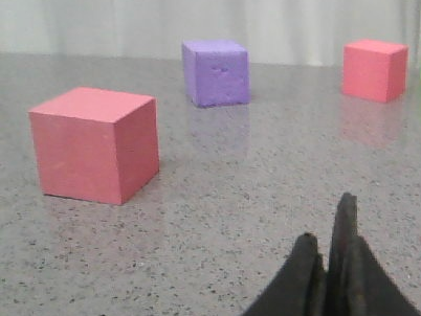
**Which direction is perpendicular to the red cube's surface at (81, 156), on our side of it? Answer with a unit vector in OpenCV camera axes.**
x=-0.35, y=0.38, z=-0.86

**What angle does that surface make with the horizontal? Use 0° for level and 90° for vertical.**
90 degrees

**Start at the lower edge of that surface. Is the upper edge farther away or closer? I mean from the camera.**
closer

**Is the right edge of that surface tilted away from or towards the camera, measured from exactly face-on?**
towards

